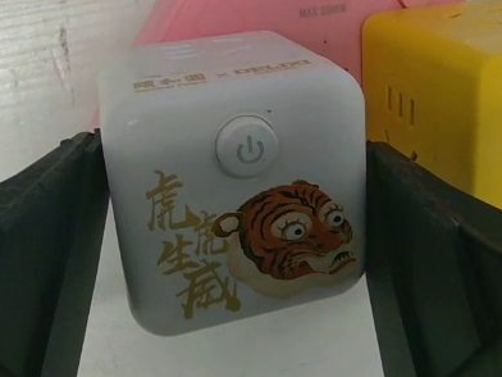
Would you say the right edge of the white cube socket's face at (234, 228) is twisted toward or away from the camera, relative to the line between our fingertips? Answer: Away
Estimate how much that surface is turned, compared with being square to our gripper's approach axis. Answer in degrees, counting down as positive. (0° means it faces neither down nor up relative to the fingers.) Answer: -41
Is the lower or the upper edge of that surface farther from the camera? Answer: Lower
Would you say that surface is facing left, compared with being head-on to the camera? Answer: No
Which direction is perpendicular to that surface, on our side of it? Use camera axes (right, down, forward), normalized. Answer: x=0.23, y=0.33, z=-0.92
